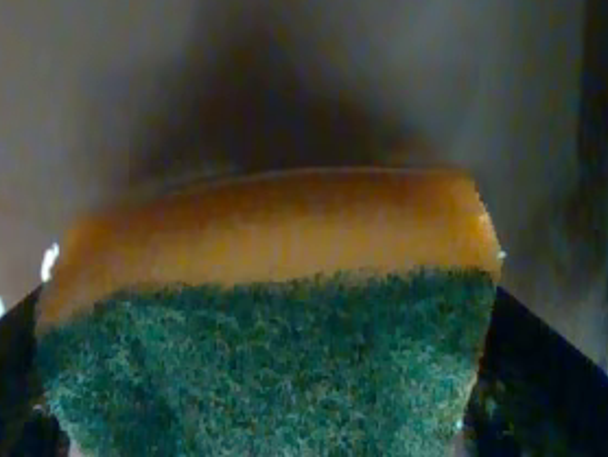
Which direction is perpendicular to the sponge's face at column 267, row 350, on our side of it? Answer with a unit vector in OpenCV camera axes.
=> (0.04, 0.39, -0.92)
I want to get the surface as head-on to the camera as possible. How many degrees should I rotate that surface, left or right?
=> 0°.
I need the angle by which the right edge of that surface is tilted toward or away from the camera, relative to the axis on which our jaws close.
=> 0°.
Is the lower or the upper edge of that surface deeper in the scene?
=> The lower edge.
